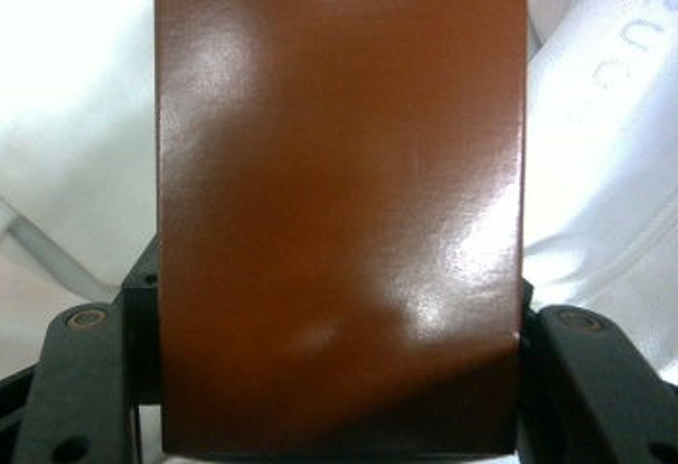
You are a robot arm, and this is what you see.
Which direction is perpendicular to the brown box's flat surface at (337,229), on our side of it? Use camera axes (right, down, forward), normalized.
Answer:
x=0.11, y=0.05, z=-0.99
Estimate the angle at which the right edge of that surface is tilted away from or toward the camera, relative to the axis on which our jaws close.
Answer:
toward by 3°
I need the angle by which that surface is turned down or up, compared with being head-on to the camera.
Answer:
down by 2°
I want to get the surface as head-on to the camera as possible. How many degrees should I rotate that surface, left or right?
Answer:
turn it left by 6°
